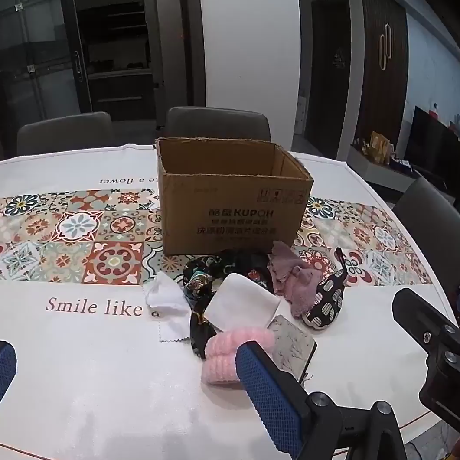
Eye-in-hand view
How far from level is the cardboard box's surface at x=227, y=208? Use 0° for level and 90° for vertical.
89°.

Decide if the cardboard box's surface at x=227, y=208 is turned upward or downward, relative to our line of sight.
Down.

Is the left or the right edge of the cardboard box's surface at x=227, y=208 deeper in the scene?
Right.

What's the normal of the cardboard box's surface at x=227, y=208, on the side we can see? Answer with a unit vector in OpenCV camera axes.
x=0.21, y=0.64, z=-0.74

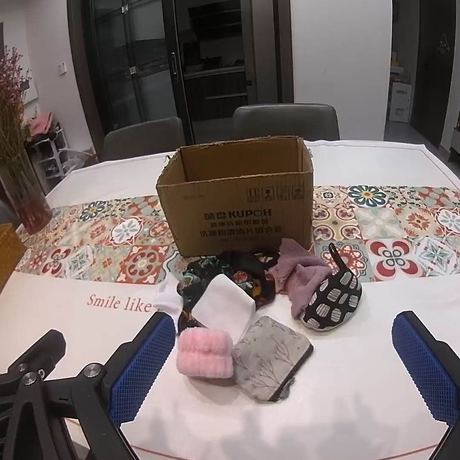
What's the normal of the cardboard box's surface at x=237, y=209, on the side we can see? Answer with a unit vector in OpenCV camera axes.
x=-0.10, y=0.66, z=-0.74

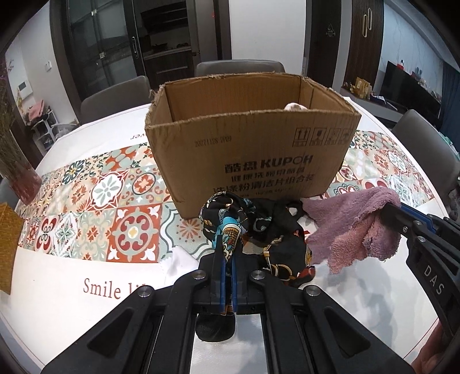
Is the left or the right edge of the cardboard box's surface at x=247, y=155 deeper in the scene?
Right.

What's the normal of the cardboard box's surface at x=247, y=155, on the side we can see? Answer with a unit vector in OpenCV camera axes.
x=0.17, y=0.76, z=-0.63

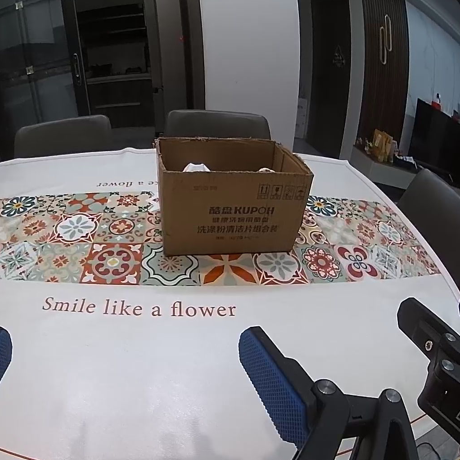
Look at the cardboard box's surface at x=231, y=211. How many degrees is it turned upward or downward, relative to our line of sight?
35° down.

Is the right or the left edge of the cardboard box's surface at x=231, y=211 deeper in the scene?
Right.

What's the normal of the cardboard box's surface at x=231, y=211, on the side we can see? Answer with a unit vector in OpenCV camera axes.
x=0.22, y=0.61, z=-0.76

